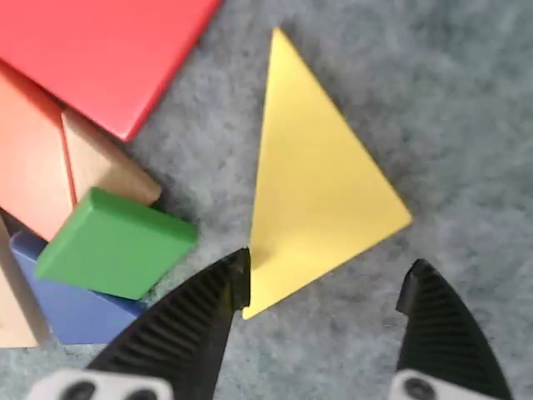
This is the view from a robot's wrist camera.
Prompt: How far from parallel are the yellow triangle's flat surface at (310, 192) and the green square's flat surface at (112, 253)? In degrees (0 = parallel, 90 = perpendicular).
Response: 24°.

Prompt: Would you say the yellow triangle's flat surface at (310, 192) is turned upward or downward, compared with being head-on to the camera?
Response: Down.

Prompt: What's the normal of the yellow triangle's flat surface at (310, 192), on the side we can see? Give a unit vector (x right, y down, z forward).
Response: x=-0.09, y=0.46, z=-0.88

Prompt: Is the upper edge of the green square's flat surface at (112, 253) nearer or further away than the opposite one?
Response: Nearer.

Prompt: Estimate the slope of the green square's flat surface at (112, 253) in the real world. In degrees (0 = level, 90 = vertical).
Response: 21°.

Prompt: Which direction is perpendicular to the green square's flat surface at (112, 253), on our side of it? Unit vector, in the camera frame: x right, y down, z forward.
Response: x=0.21, y=0.67, z=-0.71

